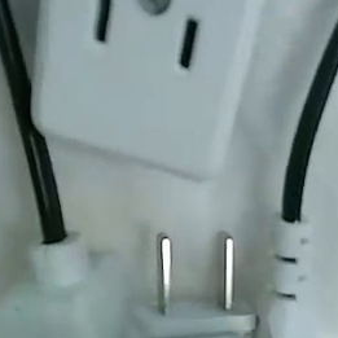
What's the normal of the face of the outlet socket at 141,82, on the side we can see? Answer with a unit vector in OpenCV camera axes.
(-0.16, 0.37, -0.92)
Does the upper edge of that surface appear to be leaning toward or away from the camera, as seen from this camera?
toward
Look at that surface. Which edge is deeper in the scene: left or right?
left
